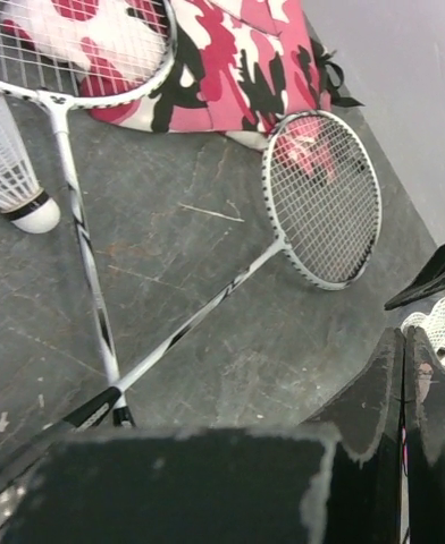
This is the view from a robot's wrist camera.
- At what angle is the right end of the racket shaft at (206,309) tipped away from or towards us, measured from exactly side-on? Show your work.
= Ends: right (283,240); left (120,388)
Axis, left to right (right, down, forward): (0.55, -0.48, 0.68)
Result: 41 degrees away from us
